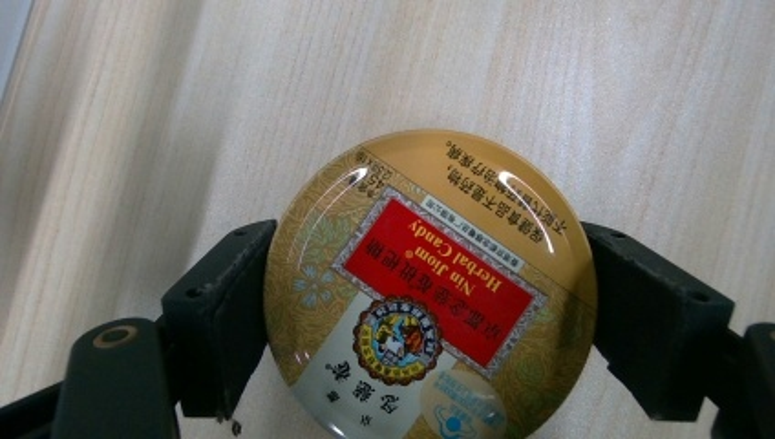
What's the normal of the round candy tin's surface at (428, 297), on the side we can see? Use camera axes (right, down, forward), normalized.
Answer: x=-0.01, y=-0.05, z=-1.00
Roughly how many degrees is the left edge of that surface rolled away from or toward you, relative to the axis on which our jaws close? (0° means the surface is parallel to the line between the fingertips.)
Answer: 1 degree away
